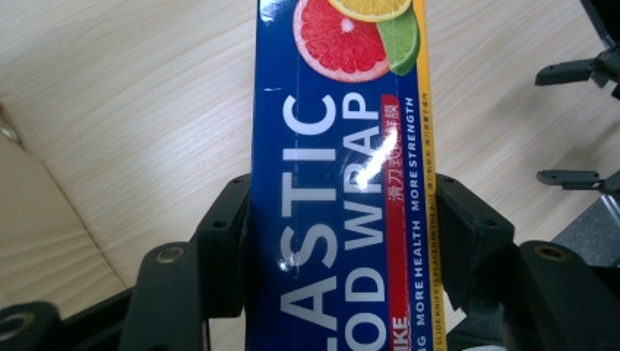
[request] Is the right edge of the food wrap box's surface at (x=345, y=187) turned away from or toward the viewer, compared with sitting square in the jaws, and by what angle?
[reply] away from the viewer by 2°
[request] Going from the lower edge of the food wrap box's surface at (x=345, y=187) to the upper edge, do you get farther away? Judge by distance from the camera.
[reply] yep
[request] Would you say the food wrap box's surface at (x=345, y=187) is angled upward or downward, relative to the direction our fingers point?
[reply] upward
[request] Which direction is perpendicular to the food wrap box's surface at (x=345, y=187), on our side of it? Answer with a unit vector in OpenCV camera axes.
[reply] [0.03, -0.18, -0.98]
